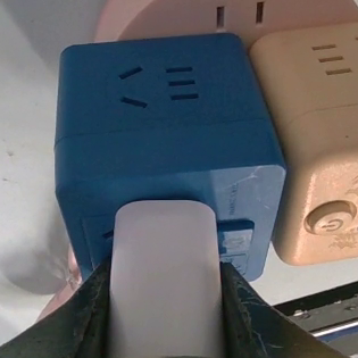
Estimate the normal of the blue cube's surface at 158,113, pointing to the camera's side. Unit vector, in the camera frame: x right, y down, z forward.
(-0.01, -0.59, -0.80)
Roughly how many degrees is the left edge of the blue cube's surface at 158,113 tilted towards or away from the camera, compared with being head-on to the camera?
4 deg away from the camera
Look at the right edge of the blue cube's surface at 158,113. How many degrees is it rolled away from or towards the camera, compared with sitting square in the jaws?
1 deg towards the camera
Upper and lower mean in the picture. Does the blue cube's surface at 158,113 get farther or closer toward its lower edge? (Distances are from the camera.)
Closer
